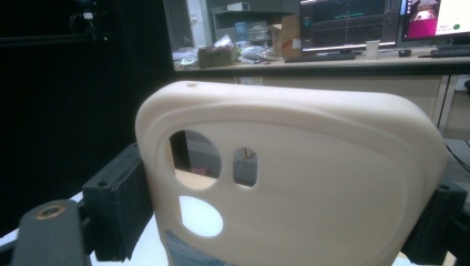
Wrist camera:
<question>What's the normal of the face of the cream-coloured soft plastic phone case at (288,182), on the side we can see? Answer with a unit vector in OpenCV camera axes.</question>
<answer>[-0.25, 0.34, -0.91]</answer>
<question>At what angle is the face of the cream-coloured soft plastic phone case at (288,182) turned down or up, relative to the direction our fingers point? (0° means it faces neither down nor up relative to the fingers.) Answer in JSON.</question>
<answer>{"direction": "down", "degrees": 3}</answer>
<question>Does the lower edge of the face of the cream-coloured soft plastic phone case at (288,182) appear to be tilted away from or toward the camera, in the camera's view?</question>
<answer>away</answer>
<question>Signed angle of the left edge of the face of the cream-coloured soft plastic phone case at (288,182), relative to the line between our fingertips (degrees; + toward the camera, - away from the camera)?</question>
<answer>-15</answer>
